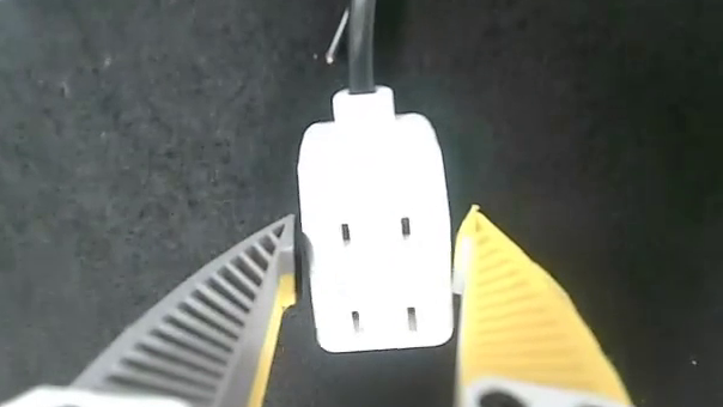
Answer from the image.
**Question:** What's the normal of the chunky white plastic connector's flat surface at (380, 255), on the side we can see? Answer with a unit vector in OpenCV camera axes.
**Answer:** x=0.10, y=0.31, z=-0.95

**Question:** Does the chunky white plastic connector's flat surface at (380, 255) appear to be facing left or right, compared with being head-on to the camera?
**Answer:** right

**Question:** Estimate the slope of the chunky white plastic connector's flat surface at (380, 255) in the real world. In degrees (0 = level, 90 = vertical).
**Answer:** 10 degrees

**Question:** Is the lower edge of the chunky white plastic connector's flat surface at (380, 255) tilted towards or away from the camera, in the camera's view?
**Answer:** away

